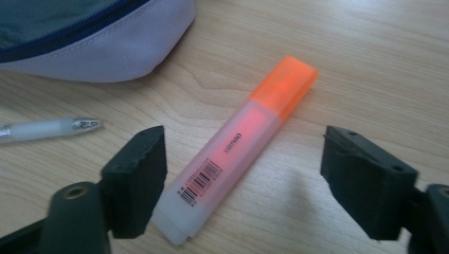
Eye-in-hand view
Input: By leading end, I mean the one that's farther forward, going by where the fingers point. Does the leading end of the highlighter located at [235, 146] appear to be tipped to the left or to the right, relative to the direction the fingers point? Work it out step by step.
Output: Ends: upper [306, 62]; lower [162, 233]
Axis, lower to upper (right, down, forward): (0.63, -0.72, 0.29)
Fingers: (-0.01, -0.31, 0.95)
Result: To the right.
